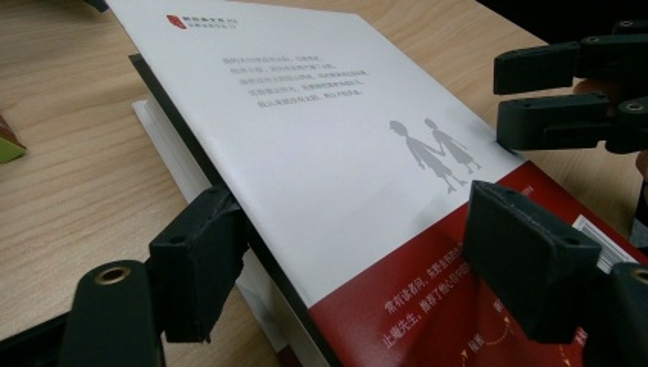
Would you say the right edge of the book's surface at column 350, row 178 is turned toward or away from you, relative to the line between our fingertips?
Away

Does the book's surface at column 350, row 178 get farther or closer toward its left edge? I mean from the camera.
Closer

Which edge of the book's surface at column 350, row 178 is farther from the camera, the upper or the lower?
Upper

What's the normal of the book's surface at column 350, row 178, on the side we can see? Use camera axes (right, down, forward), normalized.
(0.34, -0.60, -0.73)

